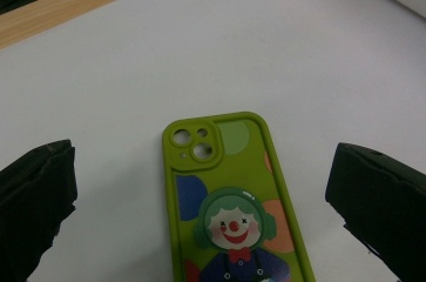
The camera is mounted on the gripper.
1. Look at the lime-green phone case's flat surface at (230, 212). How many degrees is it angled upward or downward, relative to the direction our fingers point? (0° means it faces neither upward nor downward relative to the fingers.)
up by 45 degrees
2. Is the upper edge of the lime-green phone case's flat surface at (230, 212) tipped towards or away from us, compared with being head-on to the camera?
away
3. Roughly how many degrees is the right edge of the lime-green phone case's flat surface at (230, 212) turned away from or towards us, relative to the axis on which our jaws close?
towards by 5 degrees
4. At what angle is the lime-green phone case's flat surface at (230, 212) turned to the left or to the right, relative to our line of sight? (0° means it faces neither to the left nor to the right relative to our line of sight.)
right by 6 degrees
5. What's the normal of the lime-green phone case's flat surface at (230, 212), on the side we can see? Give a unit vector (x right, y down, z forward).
(0.04, -0.46, -0.89)
